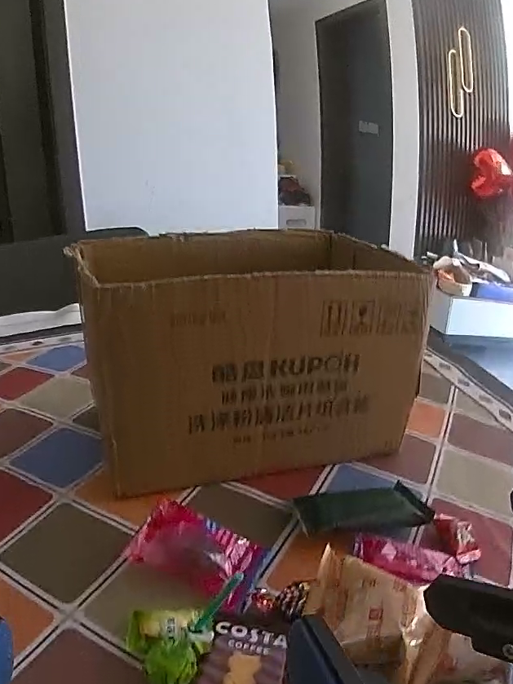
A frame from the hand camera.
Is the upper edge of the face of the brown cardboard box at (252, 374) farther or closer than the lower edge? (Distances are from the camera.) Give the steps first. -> Normal (right, down, forward): [0.35, 0.39, -0.86]
Result: closer
